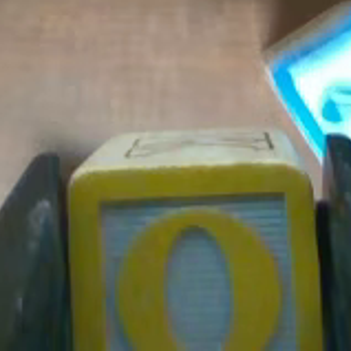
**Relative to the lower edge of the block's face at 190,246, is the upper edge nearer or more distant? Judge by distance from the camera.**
nearer

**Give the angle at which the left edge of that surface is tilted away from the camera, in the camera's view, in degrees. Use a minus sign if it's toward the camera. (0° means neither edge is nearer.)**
-4

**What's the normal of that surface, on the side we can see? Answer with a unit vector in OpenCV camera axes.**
(0.05, 0.26, -0.96)

